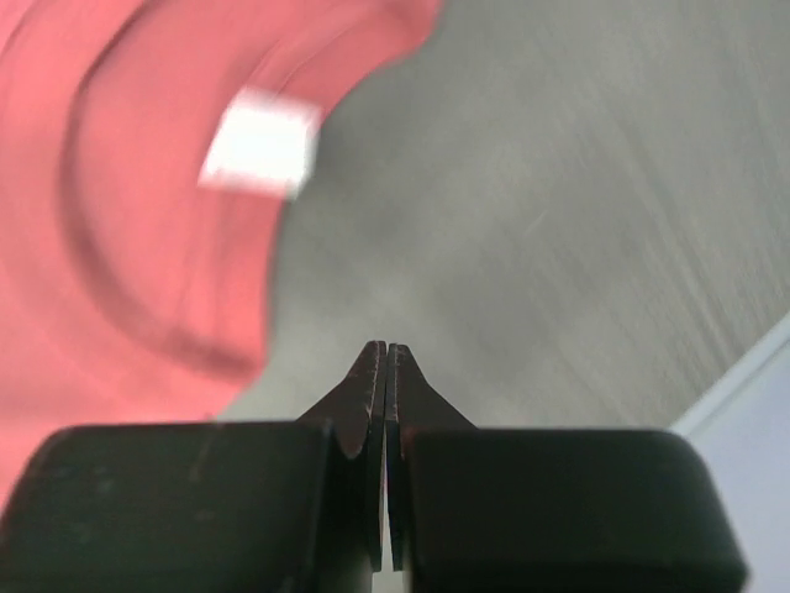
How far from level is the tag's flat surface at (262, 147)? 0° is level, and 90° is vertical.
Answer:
0 degrees.
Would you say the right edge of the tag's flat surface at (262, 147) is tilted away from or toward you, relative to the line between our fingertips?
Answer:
Away from me.
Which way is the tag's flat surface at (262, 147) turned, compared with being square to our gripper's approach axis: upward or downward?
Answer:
Upward.
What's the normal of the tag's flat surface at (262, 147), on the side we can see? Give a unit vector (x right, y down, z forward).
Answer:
x=0.32, y=0.28, z=-0.91
